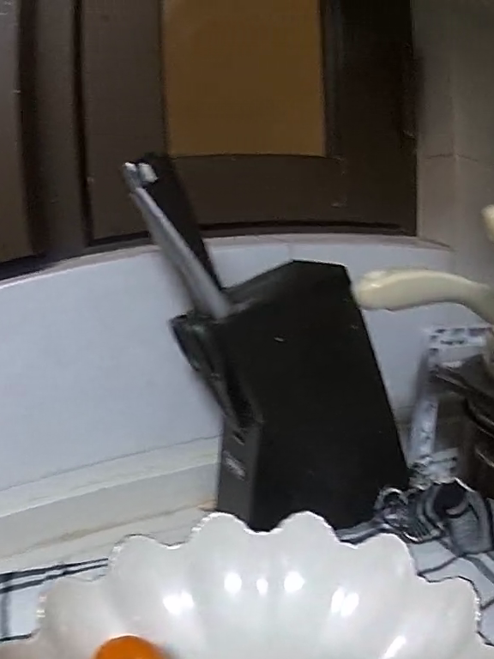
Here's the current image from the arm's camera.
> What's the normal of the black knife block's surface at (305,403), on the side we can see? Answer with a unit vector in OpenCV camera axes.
x=0.33, y=0.13, z=-0.93
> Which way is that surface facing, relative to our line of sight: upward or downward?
Down.
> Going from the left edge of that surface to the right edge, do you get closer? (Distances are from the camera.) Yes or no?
No.
